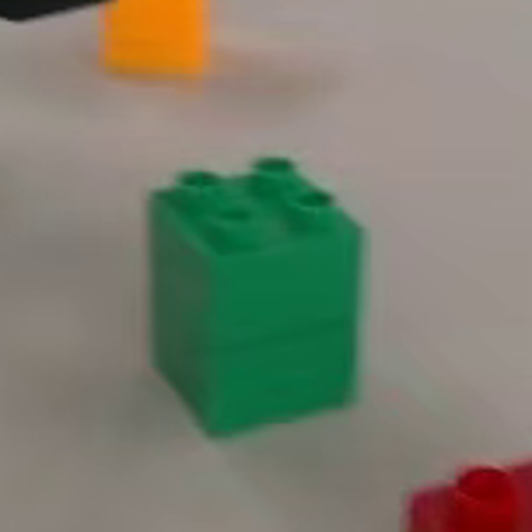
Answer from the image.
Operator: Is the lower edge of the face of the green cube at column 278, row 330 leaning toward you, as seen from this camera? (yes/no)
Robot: no
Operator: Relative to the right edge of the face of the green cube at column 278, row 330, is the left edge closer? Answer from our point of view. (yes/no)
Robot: yes
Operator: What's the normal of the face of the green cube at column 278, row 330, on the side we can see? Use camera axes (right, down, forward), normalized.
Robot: x=0.40, y=0.40, z=-0.82
